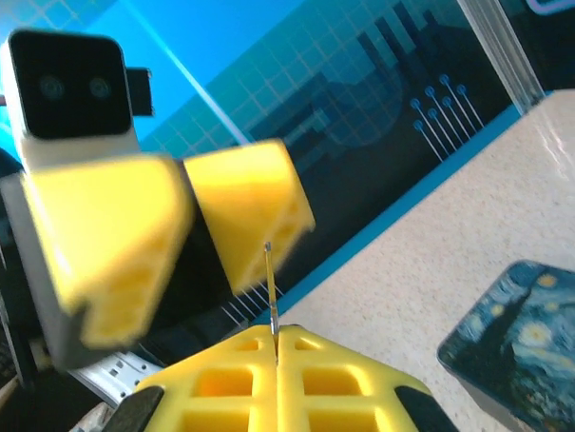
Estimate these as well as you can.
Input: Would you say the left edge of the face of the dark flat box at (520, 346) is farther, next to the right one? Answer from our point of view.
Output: yep
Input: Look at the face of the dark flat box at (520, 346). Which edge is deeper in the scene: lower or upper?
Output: the upper edge
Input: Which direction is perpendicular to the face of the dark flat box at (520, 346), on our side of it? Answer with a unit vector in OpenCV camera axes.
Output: x=-0.62, y=-0.71, z=-0.32
